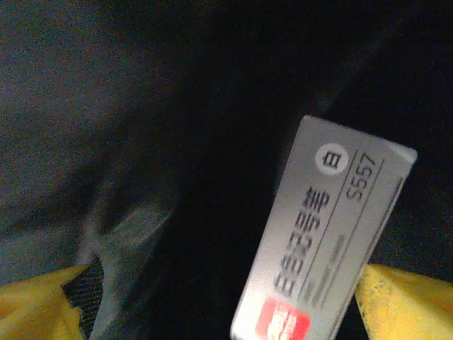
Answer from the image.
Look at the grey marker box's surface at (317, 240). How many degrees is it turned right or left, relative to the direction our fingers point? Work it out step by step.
Normal (right, down, forward): x=-0.24, y=0.04, z=-0.97
Fingers: x=0.00, y=-0.43, z=0.91
Result: left by 15°

